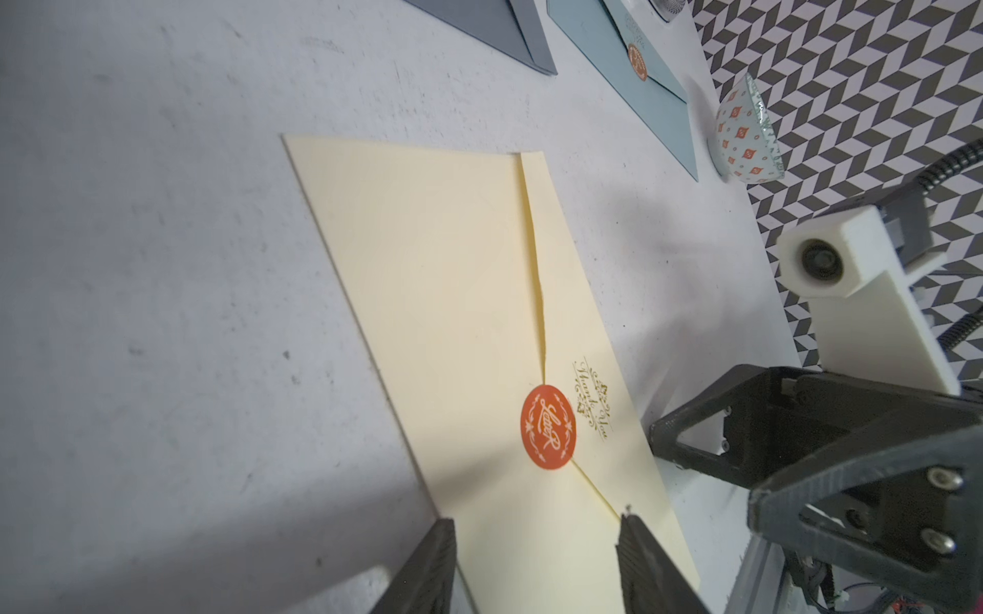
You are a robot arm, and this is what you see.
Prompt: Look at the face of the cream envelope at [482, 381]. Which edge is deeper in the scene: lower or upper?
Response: upper

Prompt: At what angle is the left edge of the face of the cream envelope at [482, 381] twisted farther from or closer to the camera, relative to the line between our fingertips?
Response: closer by 42°

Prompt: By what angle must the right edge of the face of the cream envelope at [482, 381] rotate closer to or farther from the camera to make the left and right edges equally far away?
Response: turn it closer to the camera by 36°

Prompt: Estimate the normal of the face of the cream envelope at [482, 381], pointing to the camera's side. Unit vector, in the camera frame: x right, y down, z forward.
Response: x=0.60, y=-0.28, z=-0.75

